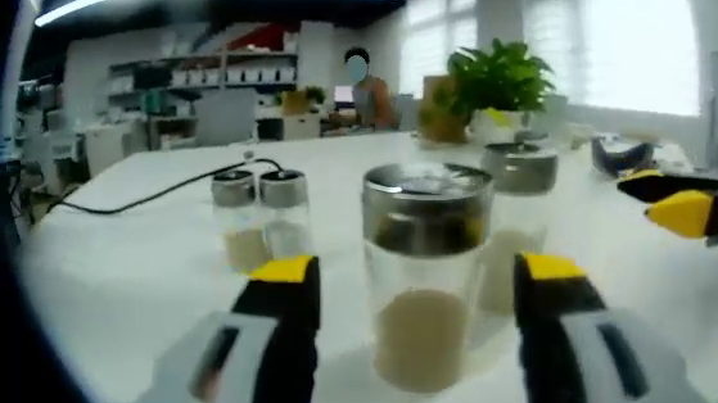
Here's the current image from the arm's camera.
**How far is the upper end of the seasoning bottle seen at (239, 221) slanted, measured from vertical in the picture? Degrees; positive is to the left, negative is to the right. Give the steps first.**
Ends: upper (229, 170); lower (252, 271)
Result: 13

